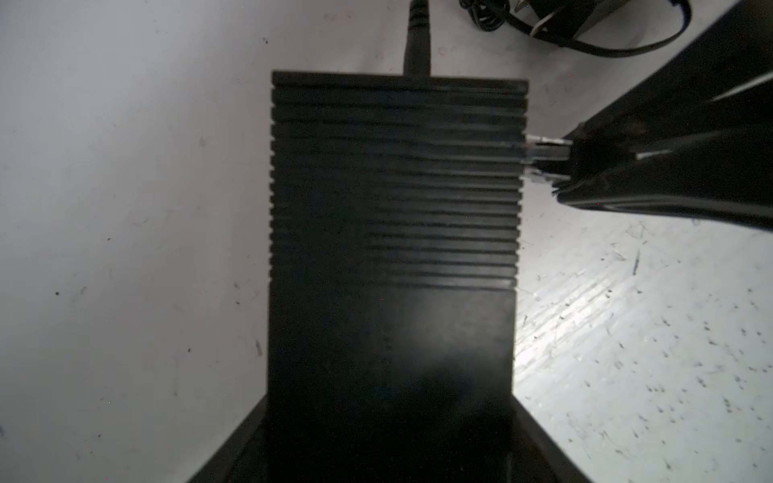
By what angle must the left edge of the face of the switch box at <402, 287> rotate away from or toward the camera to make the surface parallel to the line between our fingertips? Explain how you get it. Normal (right, down, forward): (-0.01, 0.05, -1.00)
Line between the fingertips: (1.00, 0.00, 0.02)
Result: Turn it toward the camera by 2°
